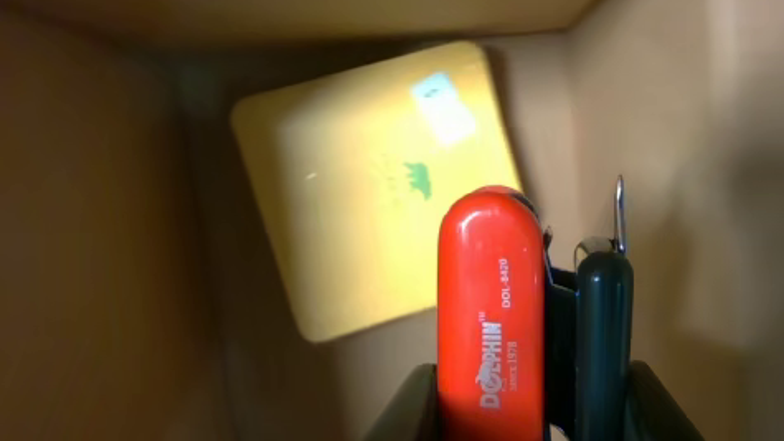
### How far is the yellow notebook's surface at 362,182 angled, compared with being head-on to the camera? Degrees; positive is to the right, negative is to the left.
-10

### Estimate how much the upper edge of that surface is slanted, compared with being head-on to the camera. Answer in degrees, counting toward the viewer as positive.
2

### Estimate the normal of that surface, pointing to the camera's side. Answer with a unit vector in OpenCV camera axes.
(-0.12, 0.10, -0.99)

